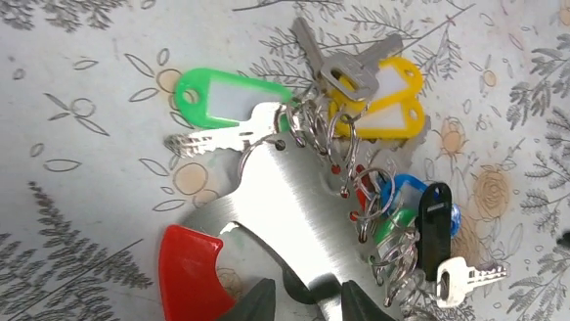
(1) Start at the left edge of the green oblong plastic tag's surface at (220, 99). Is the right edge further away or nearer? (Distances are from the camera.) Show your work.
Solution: Normal (right, down, forward): (0.36, -0.22, -0.91)
Result: further away
